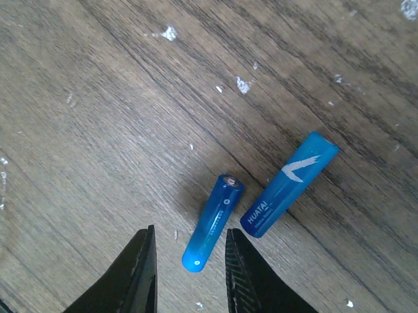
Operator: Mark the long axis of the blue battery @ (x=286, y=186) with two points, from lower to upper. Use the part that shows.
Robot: (x=247, y=232) and (x=327, y=139)
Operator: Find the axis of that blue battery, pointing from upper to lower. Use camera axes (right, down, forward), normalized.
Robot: x=-0.53, y=0.78, z=0.35
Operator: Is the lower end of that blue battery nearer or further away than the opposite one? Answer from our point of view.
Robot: further away
